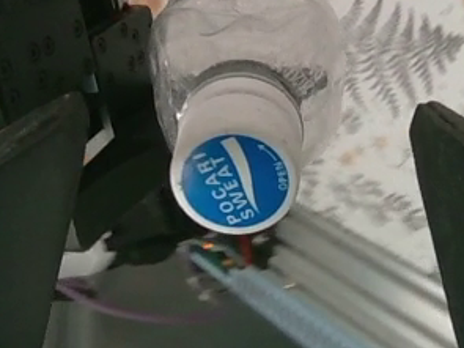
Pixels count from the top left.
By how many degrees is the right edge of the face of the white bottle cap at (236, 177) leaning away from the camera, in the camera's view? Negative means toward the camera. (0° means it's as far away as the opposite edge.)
-7
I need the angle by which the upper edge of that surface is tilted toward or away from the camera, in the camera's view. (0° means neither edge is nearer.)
32 degrees toward
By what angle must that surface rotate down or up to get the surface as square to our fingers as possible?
turn it 31 degrees down
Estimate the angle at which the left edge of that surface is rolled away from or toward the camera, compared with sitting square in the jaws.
4 degrees away
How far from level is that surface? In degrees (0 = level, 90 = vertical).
45 degrees
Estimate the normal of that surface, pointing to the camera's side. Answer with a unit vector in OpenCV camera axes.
(-0.11, 0.53, -0.84)
